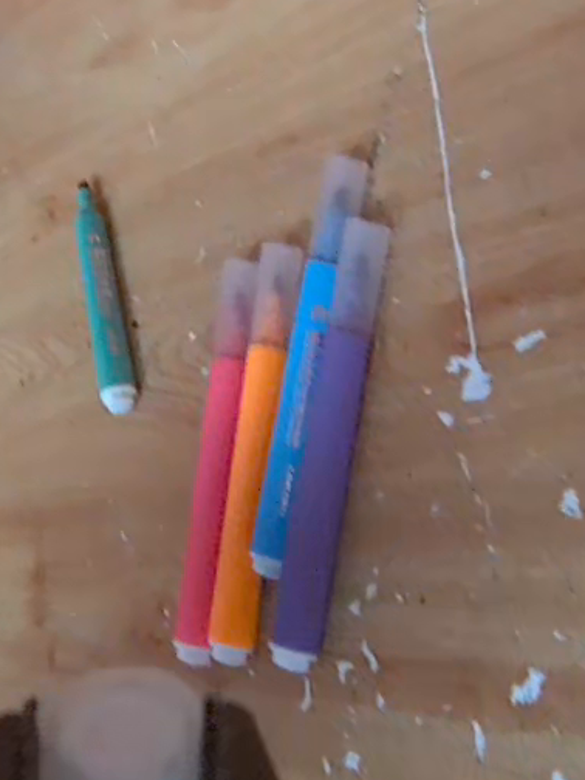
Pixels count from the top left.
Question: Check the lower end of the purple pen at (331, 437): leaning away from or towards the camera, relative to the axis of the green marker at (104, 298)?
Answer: away from the camera

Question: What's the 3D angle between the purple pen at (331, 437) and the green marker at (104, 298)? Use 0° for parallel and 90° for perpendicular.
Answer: 38 degrees

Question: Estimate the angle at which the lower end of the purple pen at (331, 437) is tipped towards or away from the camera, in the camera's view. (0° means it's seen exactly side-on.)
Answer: towards the camera by 1 degree

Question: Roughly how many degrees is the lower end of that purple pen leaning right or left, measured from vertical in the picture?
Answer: left by 9 degrees

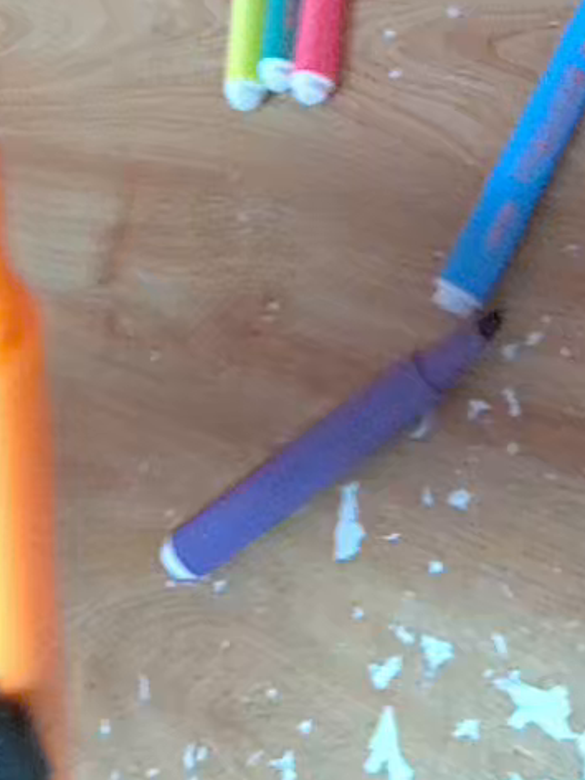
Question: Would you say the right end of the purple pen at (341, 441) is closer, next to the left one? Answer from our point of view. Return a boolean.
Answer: true

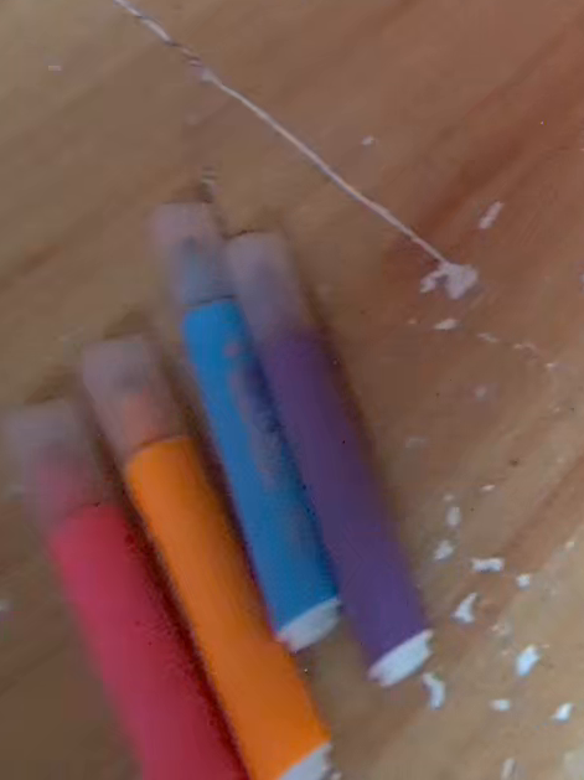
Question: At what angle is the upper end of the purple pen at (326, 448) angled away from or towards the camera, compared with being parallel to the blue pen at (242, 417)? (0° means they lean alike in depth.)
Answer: 0 degrees

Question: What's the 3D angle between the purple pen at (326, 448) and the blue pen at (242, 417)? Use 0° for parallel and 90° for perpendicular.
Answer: 1 degree

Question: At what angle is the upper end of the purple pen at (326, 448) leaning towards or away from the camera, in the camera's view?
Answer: away from the camera by 18 degrees

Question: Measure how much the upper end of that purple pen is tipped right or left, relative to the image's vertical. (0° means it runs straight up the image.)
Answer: left by 20 degrees

